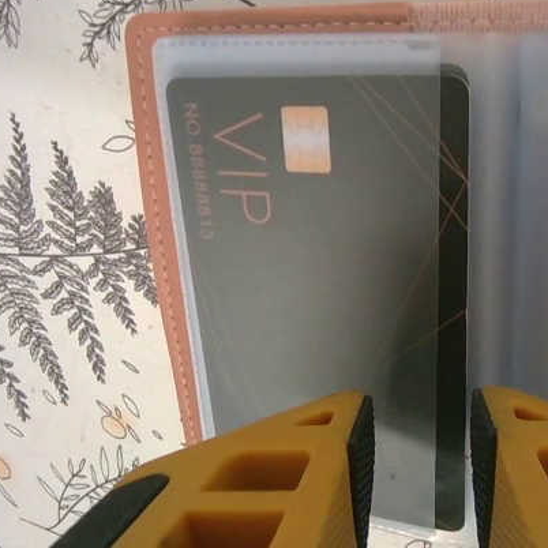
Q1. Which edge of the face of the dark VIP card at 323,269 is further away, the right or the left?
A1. left

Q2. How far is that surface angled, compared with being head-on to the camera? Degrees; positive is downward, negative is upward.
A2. 23

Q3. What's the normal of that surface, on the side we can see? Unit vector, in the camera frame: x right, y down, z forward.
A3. (-0.50, 0.36, -0.78)

